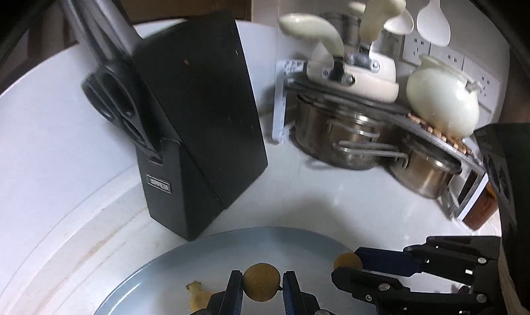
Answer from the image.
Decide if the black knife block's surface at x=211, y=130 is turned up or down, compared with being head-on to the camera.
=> down
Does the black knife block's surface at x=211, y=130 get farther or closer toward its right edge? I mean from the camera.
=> farther
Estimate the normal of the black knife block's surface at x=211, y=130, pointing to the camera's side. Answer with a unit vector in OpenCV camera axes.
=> [0.85, 0.31, -0.42]
